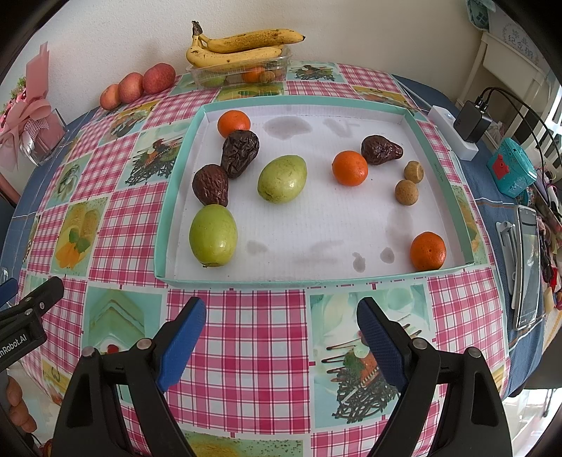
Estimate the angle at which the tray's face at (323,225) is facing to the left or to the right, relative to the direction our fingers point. 2° to the left
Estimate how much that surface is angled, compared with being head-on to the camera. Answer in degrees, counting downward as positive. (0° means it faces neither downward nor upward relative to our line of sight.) -26
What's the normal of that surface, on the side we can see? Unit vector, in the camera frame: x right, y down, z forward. x=-0.02, y=-0.42, z=-0.91
